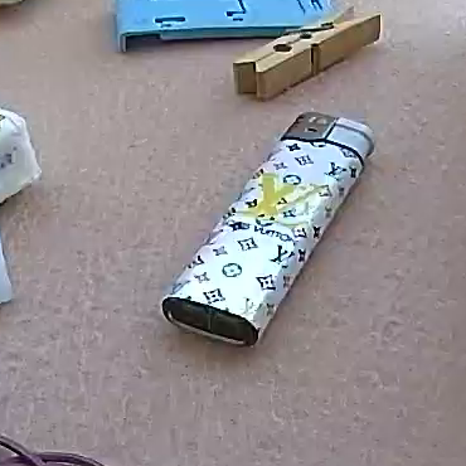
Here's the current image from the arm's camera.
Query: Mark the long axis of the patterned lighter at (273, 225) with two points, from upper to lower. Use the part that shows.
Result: (348, 114) and (200, 338)
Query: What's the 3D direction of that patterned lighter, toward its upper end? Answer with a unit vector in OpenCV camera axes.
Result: x=0.41, y=-0.63, z=0.66
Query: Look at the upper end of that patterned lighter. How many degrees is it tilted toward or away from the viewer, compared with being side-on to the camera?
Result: 45° away from the viewer
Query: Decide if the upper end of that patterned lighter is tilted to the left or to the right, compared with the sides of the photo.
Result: to the right
